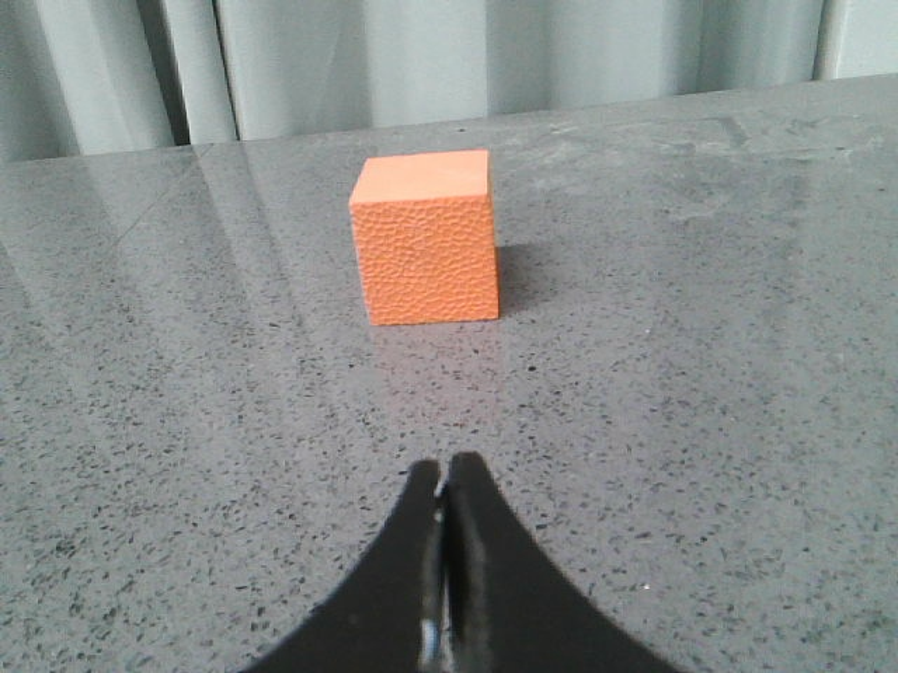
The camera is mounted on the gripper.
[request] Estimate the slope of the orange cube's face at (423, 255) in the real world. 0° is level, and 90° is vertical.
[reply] 88°
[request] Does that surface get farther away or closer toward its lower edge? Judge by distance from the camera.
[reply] farther away
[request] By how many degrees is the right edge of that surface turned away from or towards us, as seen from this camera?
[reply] towards us by 5°
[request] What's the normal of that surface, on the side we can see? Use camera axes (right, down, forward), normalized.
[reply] (-0.05, 0.56, -0.83)
